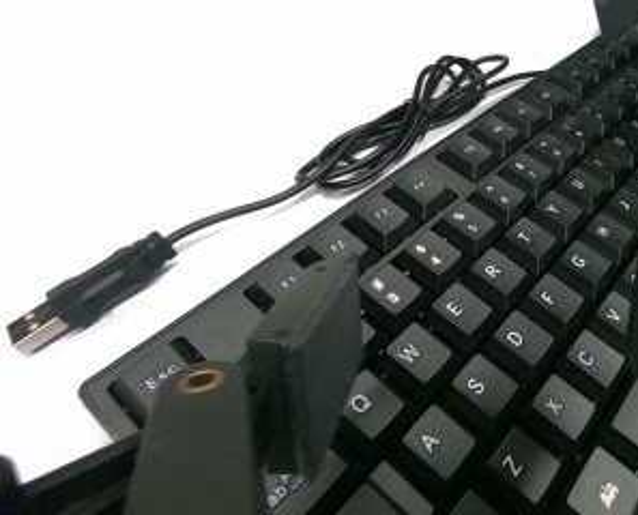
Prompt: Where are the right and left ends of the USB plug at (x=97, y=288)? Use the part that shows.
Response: (x=166, y=240) and (x=13, y=345)

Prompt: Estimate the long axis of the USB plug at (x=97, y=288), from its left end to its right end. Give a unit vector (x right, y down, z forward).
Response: [0.73, -0.64, 0.26]

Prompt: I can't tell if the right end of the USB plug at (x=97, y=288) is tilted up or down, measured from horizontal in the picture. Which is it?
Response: up

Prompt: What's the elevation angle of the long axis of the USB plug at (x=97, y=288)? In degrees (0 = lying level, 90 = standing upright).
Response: 7°

